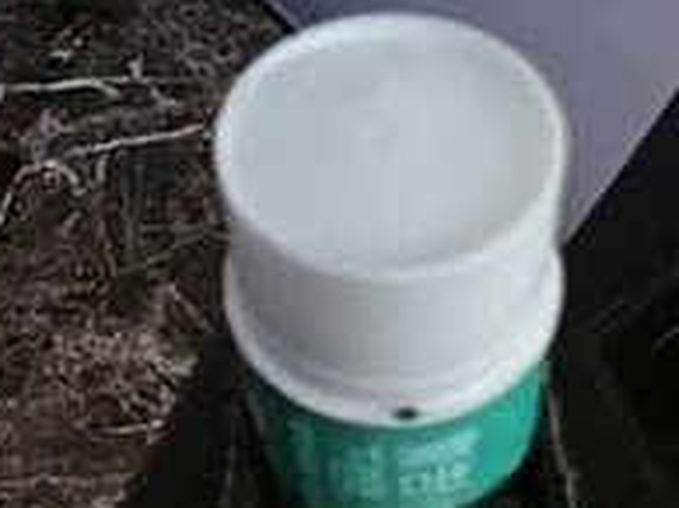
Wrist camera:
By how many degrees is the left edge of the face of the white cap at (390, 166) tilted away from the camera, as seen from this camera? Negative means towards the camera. 1
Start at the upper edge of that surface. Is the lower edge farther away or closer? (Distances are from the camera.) closer
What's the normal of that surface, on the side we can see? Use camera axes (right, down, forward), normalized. (-0.05, -0.36, -0.93)
